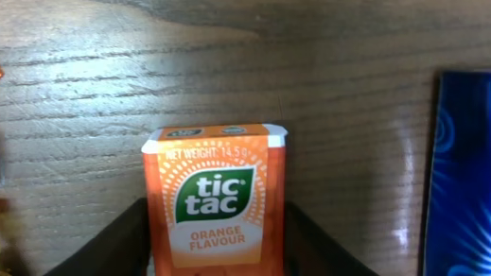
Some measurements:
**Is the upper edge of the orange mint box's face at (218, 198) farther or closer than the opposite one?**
closer

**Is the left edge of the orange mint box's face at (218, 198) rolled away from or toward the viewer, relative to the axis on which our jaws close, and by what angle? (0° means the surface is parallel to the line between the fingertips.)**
toward the viewer by 5°

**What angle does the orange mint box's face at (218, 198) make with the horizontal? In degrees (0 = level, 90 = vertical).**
2°

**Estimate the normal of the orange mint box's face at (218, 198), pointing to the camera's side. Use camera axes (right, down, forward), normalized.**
[0.13, 0.25, -0.96]

